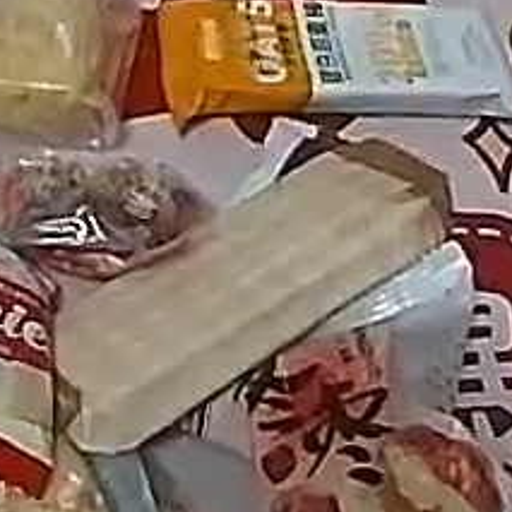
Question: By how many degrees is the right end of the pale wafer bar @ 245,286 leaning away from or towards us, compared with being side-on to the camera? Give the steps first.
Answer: Ends: right 431,157; left 55,412
Axis, left to right (right, down, forward): (0.79, -0.53, 0.31)
Result: away from us by 18 degrees

